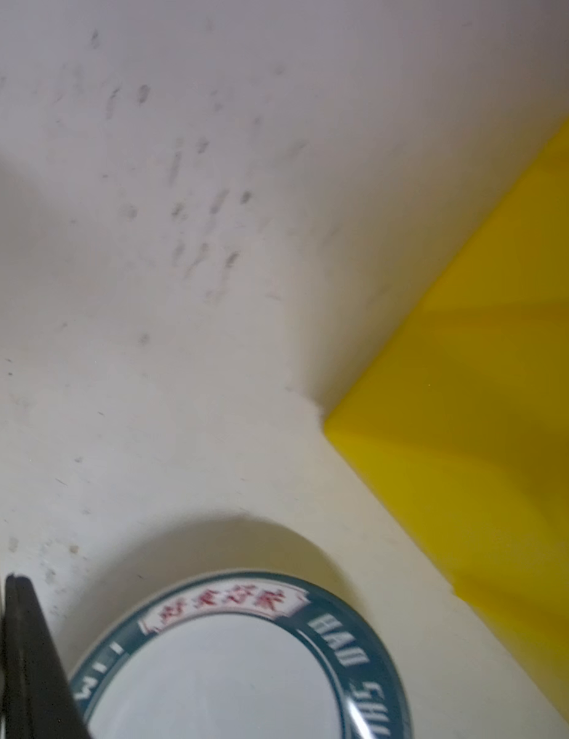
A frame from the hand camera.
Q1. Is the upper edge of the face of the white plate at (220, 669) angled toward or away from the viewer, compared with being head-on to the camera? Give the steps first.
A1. Normal (right, down, forward): (0.65, 0.17, -0.74)
Result: toward

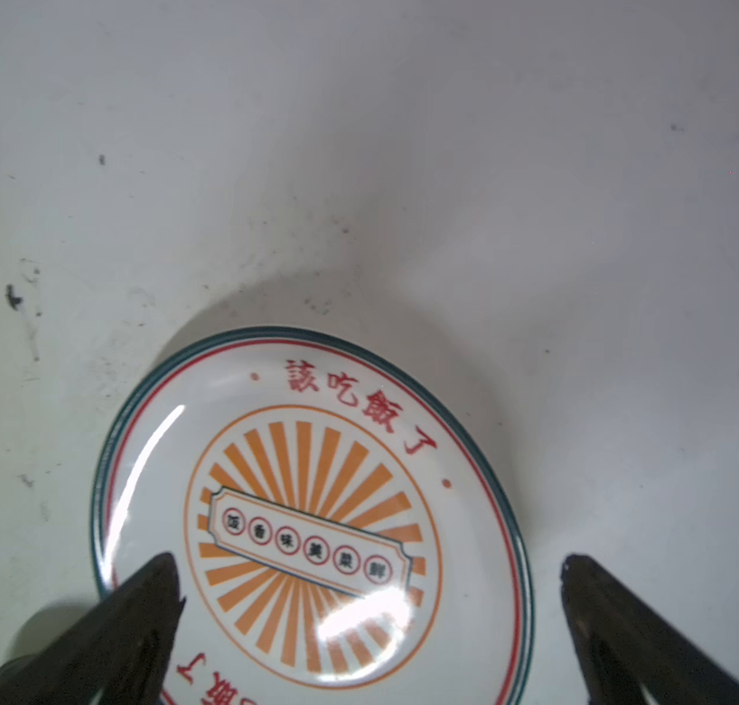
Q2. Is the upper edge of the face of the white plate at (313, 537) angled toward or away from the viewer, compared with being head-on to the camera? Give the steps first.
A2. Normal (right, down, forward): (-0.26, 0.11, -0.96)
Result: toward

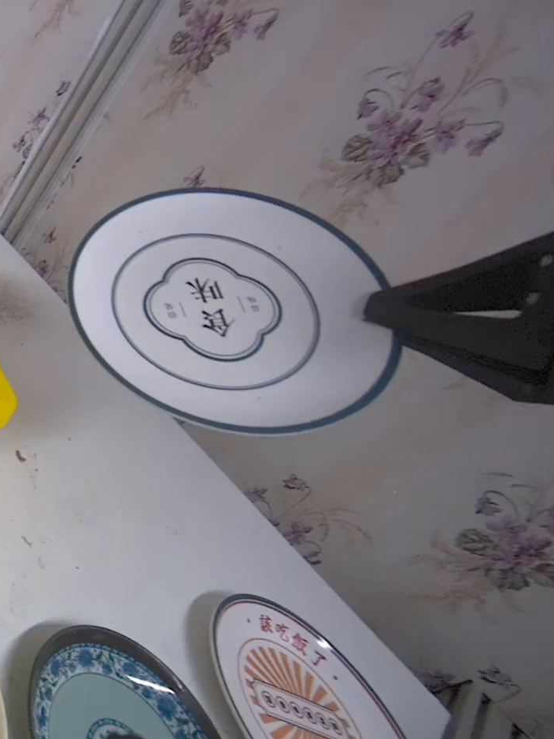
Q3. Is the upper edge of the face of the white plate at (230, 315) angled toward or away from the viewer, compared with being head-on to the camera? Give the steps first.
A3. Normal (right, down, forward): (0.48, -0.54, -0.69)
Result: away

